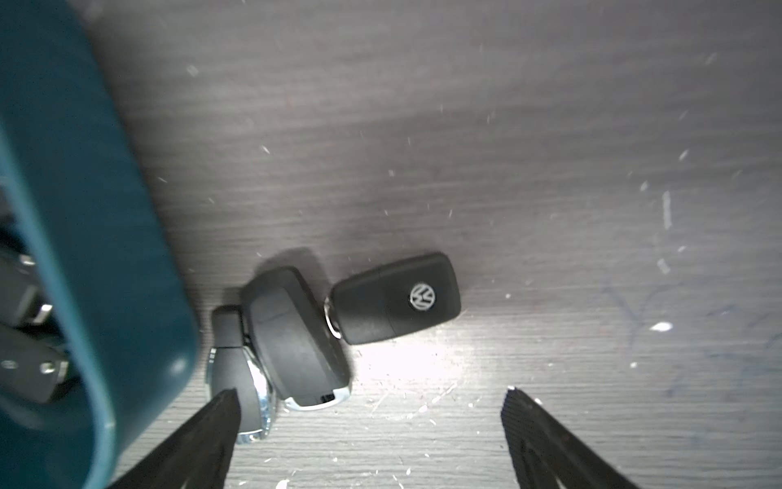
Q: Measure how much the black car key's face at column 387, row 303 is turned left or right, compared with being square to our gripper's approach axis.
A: left by 6 deg
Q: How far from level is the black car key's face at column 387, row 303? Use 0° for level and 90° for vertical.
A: 2 deg
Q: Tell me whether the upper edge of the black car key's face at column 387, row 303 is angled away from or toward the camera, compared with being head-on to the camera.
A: toward
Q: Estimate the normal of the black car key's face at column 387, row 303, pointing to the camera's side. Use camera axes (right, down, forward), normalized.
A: [-0.06, 0.09, -0.99]
